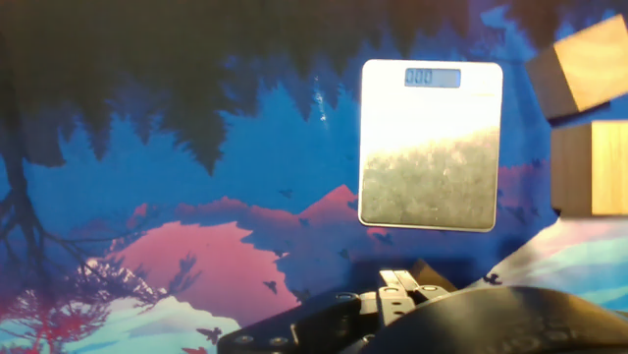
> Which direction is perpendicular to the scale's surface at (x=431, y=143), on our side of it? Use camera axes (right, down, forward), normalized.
x=-0.05, y=0.02, z=-1.00
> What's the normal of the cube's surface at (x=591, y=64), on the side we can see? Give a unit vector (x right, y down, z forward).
x=-0.10, y=0.05, z=-0.99
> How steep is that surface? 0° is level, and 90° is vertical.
4°
